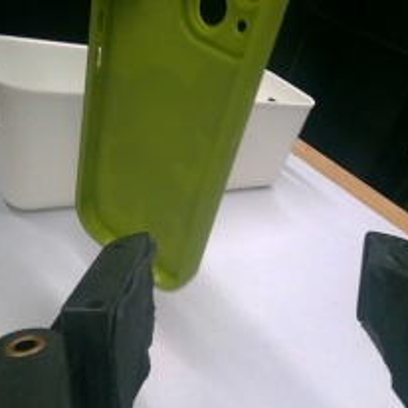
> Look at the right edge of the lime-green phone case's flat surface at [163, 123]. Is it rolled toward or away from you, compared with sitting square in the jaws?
toward
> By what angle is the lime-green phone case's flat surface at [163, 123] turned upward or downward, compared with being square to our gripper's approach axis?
down by 6°
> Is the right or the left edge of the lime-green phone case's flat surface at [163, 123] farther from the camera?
left
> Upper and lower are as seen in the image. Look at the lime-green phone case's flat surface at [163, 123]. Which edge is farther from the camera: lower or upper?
lower
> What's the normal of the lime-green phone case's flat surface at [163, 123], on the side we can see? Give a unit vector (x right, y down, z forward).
(-0.64, 0.25, -0.73)
